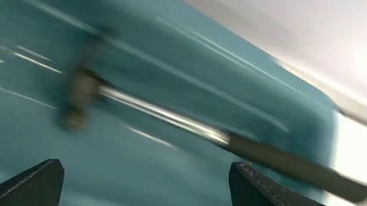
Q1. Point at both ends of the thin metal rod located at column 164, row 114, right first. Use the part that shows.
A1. column 229, row 140 and column 99, row 88

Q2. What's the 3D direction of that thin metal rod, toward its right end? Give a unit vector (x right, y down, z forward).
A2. [0.92, 0.37, 0.09]

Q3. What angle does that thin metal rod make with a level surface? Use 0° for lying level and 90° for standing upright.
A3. 21 degrees

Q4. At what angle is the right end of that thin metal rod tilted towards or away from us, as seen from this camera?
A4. away by 3 degrees

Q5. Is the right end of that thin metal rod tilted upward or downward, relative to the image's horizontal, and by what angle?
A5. down by 22 degrees

